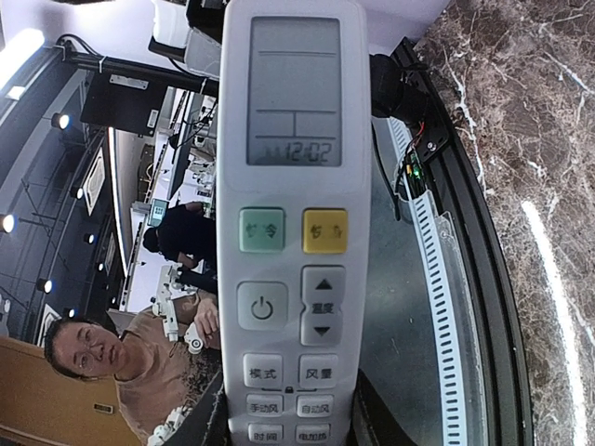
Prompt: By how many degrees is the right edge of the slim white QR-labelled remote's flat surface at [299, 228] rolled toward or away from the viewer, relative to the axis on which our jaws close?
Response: Away by 1 deg

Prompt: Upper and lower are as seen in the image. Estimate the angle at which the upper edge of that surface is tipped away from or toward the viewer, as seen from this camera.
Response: Toward by 6 deg

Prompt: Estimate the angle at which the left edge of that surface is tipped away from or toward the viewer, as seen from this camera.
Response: Toward by 2 deg

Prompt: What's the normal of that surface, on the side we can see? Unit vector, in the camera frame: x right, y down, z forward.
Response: (0.03, 0.09, -1.00)

